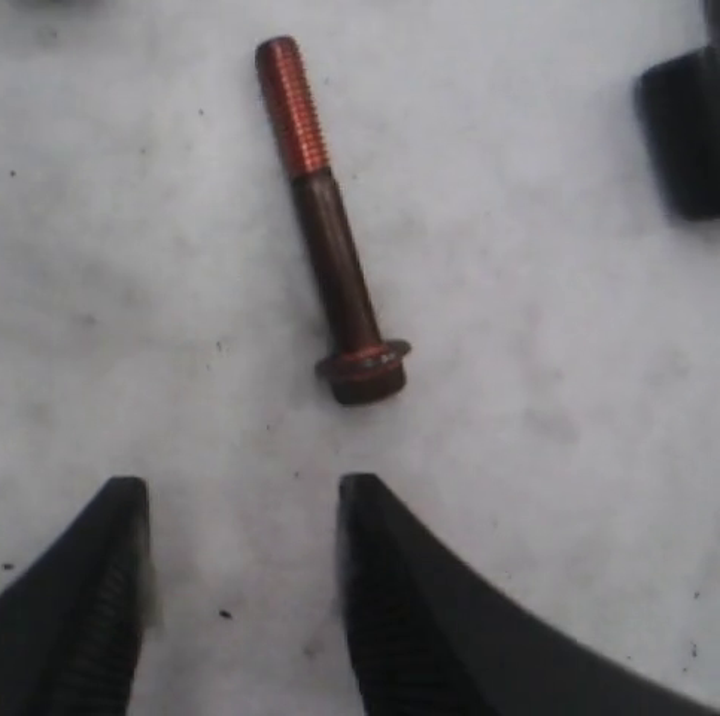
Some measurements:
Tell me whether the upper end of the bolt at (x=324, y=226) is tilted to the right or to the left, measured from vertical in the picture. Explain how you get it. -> Ends: upper (x=271, y=39); lower (x=375, y=401)
Result: To the left
